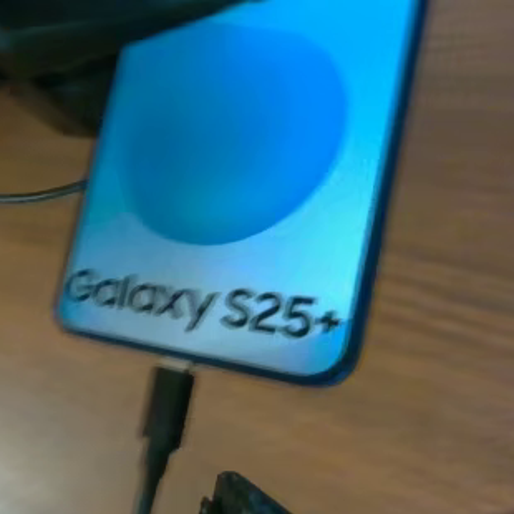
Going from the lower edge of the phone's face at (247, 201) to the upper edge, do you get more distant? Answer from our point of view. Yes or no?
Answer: yes
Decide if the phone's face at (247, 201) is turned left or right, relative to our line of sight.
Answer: left
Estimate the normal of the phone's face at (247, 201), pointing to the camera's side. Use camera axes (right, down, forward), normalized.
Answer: x=-0.27, y=-0.30, z=-0.91
